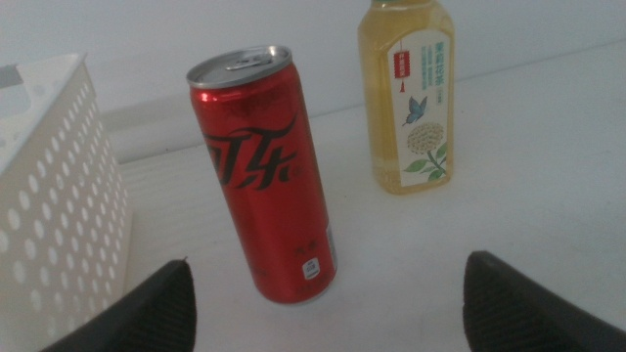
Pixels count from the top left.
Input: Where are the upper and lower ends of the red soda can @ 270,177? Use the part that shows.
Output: 239,50 and 300,302
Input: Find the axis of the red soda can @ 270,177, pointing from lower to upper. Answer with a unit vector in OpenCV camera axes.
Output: (-0.14, -0.81, -0.56)
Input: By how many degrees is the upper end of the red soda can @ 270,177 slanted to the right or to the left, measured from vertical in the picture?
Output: left by 14 degrees
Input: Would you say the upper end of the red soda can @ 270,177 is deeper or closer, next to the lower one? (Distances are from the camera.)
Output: closer
